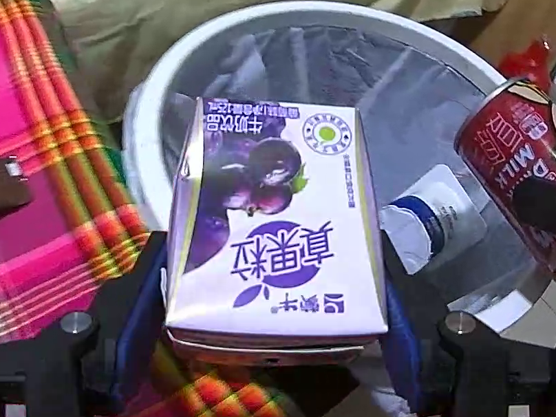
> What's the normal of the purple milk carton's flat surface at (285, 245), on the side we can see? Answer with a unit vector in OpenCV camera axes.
x=0.10, y=-0.49, z=-0.86
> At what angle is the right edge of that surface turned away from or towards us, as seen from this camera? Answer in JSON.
{"direction": "away", "degrees": 7}
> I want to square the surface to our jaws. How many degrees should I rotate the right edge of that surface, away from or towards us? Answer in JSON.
{"turn": "towards", "degrees": 4}
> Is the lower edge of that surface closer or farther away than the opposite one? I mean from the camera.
Closer.
